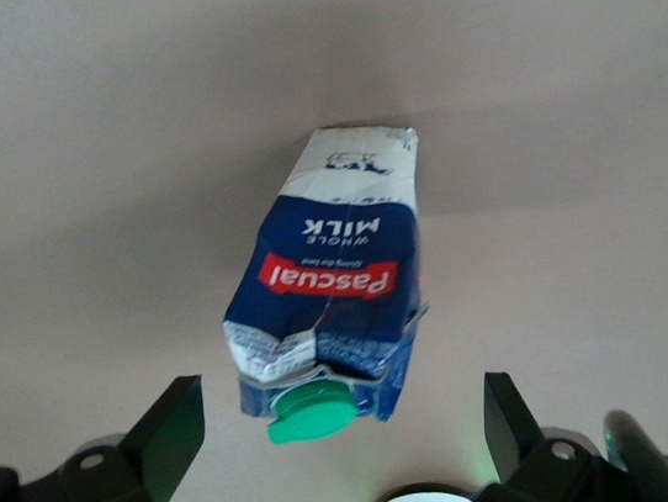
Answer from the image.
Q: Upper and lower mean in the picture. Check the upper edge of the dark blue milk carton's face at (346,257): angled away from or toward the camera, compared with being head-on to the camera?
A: away from the camera
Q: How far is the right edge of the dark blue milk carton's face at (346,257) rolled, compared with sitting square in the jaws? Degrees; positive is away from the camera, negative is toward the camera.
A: 0
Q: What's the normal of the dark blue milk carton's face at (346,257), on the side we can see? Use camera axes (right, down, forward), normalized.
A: [-0.06, -0.80, -0.60]
